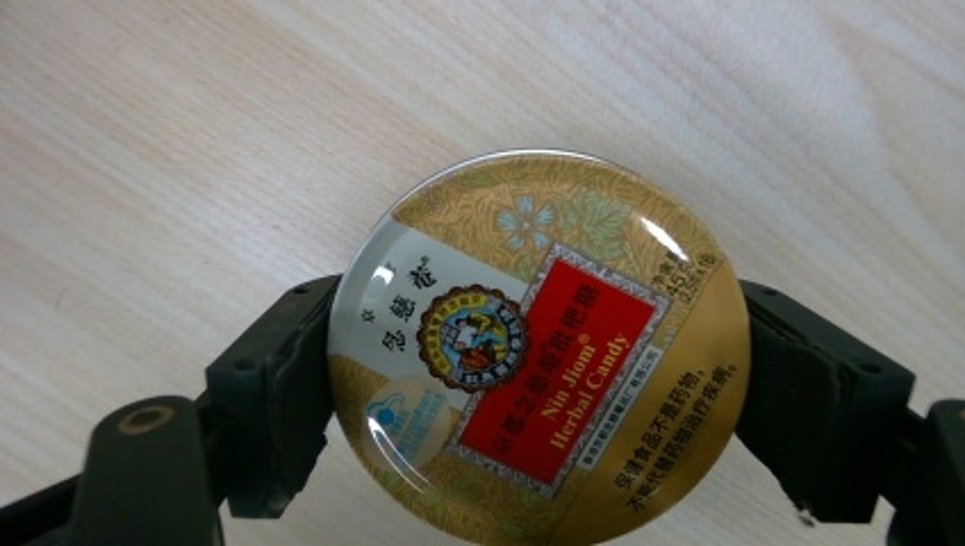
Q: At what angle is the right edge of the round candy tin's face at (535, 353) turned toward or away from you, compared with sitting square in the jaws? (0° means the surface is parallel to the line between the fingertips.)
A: toward by 2 deg
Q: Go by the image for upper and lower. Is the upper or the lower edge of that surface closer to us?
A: upper
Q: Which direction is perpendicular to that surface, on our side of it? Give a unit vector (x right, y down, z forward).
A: x=-0.02, y=0.19, z=-0.98
